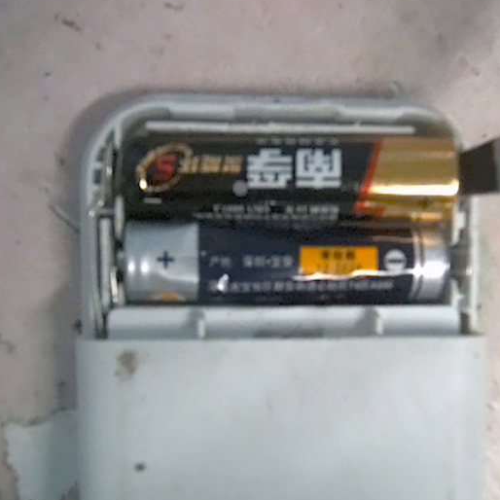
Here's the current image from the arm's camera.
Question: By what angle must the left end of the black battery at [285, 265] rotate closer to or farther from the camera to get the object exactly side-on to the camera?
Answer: Turn it 7 deg farther from the camera

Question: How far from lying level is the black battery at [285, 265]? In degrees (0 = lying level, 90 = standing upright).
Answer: 0 deg

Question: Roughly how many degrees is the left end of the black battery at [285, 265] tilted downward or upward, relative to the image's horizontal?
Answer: 1 deg up

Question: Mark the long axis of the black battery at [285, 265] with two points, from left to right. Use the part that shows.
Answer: [121, 263] and [450, 267]

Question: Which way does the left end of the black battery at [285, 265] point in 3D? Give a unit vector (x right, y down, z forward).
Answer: (-1.00, -0.01, -0.06)

